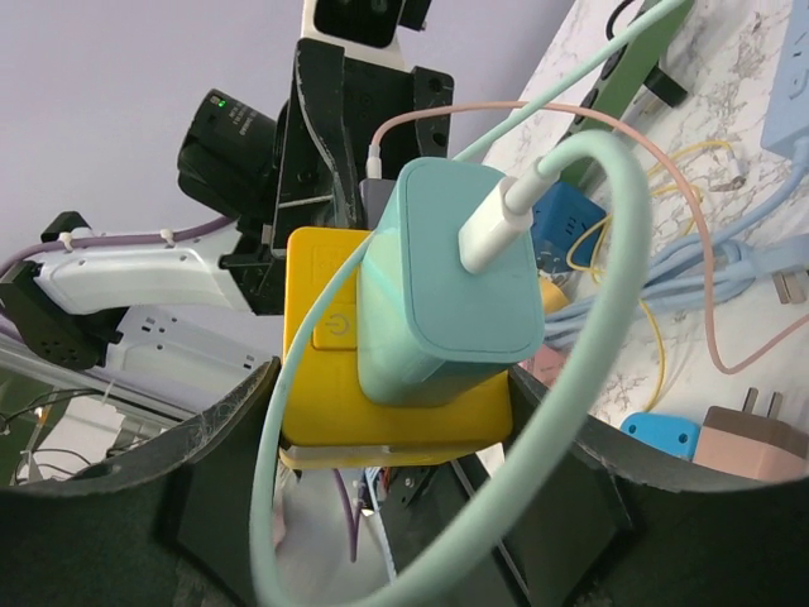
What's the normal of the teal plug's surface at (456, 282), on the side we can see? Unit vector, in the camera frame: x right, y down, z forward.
(0.24, -0.37, -0.90)
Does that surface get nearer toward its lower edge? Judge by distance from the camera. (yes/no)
yes
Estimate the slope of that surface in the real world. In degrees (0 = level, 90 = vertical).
75 degrees
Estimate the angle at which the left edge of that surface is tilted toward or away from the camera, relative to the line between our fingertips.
14 degrees toward the camera
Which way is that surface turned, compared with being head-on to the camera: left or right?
right
